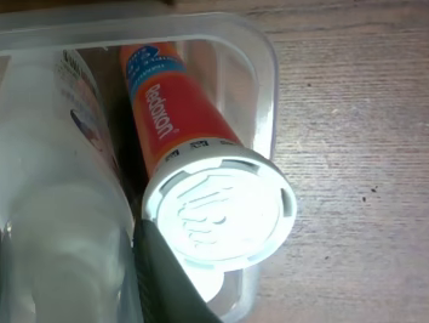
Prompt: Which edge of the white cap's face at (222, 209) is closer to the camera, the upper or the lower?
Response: Upper.

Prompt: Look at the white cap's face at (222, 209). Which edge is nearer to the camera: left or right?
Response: Left.

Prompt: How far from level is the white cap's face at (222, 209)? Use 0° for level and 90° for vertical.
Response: 7°.

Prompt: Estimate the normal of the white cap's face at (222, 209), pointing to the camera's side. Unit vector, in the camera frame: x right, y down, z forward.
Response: x=0.34, y=0.46, z=-0.82

